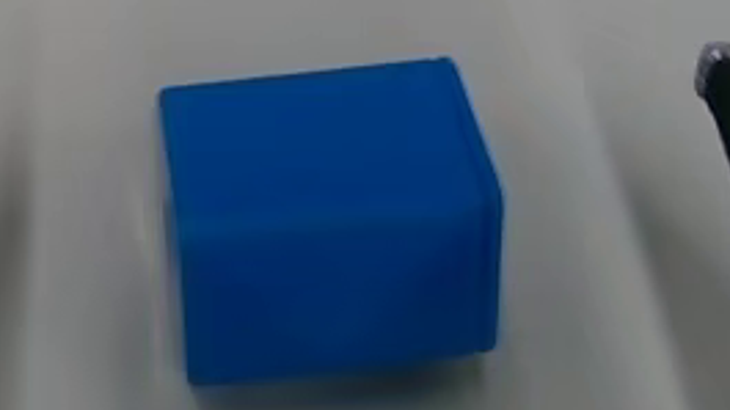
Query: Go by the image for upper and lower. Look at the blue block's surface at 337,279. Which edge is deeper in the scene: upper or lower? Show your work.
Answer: Normal (right, down, forward): x=0.19, y=0.61, z=-0.77
Result: lower
